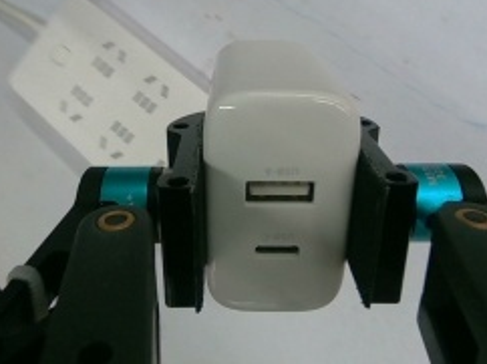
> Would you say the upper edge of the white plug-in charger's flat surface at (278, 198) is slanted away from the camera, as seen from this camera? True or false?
false
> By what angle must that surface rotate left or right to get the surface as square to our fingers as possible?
turn it right by 1 degree
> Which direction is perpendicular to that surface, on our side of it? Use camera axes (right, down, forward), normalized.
(0.03, 0.43, -0.90)
